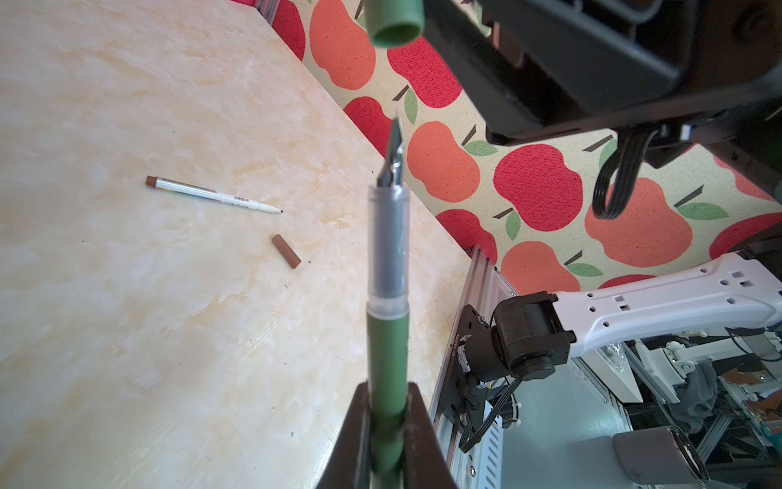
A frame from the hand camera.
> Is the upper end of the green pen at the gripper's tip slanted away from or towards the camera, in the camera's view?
Towards
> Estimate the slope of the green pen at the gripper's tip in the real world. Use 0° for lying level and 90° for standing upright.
42 degrees
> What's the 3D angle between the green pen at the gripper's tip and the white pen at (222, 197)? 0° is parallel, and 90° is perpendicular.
72 degrees
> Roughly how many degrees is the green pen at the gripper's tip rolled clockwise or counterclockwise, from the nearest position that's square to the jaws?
0 degrees
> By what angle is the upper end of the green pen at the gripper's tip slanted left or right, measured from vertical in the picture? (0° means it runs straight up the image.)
Right by 1 degree
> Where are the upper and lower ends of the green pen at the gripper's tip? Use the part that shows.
(390, 118) and (386, 488)
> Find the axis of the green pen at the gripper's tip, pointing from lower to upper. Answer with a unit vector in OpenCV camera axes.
(0.01, -0.96, -0.26)
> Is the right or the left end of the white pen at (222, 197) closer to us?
Left
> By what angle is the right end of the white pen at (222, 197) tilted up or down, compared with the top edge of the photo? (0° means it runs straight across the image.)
Down by 13 degrees
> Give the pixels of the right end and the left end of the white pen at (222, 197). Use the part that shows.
(282, 211) and (146, 179)
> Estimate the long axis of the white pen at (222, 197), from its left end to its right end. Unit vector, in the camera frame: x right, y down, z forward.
(0.73, 0.15, 0.67)
